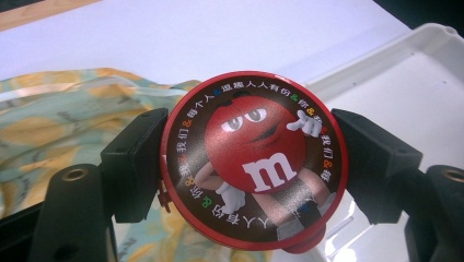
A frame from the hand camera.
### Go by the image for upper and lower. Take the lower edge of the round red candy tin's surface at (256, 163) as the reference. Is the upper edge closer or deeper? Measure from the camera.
deeper

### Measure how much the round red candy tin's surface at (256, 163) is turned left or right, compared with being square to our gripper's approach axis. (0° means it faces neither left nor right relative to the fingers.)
5 degrees right

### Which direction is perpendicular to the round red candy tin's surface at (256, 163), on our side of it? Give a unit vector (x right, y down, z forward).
(0.06, -0.42, -0.91)

